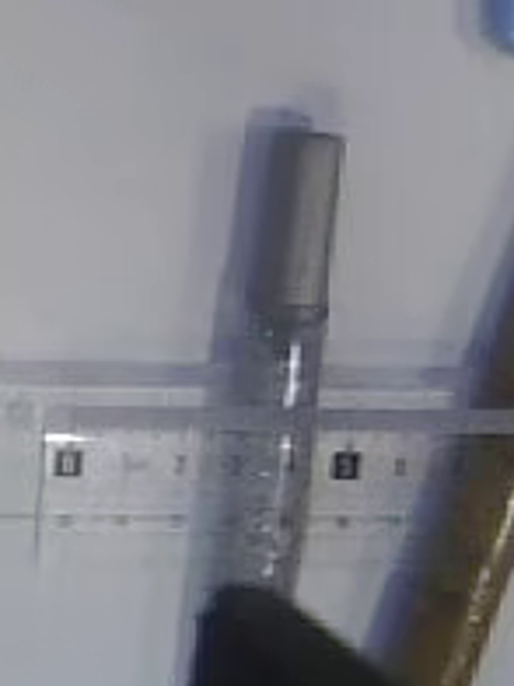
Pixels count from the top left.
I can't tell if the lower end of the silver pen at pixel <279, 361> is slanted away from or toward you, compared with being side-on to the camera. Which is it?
Away.
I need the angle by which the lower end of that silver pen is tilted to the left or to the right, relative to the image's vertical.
Left by 7 degrees.
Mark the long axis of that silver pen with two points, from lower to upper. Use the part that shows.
<252, 592> and <306, 131>
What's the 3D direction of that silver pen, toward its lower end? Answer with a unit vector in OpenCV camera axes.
(-0.12, 0.98, 0.18)
